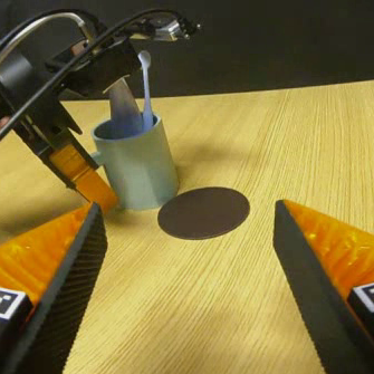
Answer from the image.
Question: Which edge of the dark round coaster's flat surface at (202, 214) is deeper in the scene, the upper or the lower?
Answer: upper

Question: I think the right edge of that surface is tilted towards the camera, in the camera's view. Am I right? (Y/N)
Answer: Y

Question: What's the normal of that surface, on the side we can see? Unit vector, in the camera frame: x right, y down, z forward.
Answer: [-0.24, -0.81, -0.54]

